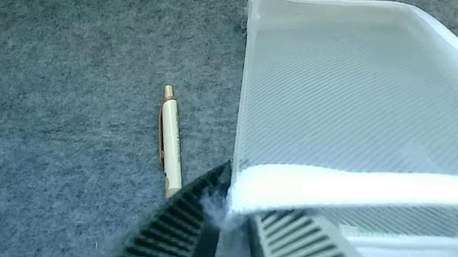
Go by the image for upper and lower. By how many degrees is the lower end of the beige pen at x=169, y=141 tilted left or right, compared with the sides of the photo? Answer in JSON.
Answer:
{"direction": "right", "degrees": 3}
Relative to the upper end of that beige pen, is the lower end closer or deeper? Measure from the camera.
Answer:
closer
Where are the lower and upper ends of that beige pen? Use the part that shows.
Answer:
x=172, y=197 and x=166, y=85
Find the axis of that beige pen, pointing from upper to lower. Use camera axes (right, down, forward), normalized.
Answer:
(0.11, 0.93, -0.34)
